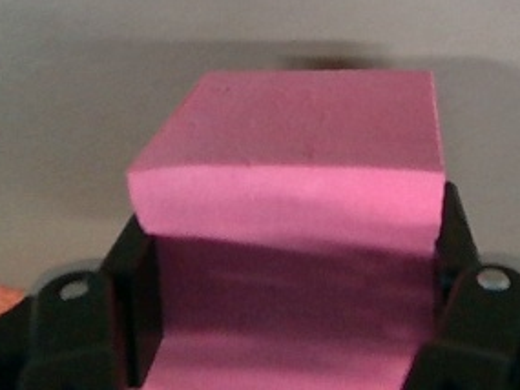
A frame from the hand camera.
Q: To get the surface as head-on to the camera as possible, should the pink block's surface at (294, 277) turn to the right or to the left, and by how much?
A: Turn it right by 11 degrees
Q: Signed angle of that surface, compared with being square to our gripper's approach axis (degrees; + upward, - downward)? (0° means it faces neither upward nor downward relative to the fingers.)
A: -5
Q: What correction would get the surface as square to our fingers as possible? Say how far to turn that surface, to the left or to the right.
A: Turn it right by 6 degrees
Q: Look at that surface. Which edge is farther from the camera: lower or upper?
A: Lower
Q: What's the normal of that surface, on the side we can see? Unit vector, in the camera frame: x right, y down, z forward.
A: x=-0.20, y=0.51, z=-0.84
